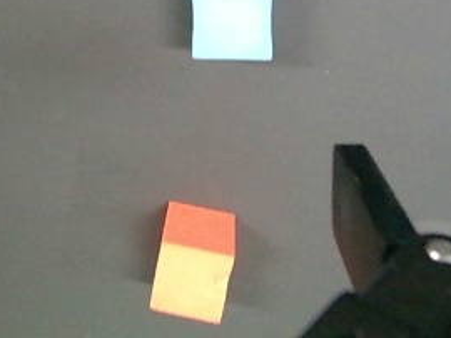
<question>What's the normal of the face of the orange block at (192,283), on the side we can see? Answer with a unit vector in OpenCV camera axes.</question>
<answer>(-0.02, 0.46, -0.89)</answer>
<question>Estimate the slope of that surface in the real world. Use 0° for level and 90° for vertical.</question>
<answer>1°.</answer>
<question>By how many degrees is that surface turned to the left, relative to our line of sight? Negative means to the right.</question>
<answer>5</answer>
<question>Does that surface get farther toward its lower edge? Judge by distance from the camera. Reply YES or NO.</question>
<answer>YES</answer>
